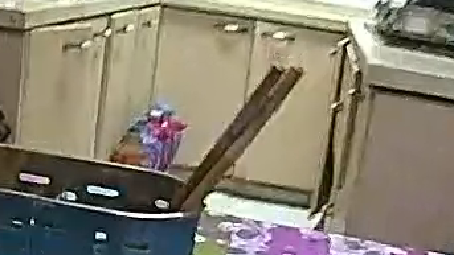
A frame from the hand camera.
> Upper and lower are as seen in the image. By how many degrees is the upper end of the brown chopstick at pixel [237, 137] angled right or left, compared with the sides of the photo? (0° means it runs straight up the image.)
38° right
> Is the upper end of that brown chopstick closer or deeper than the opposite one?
closer
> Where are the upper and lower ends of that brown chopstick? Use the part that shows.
[293, 63] and [179, 210]
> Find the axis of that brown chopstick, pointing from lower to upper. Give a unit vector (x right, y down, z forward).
[0.60, -0.76, -0.26]
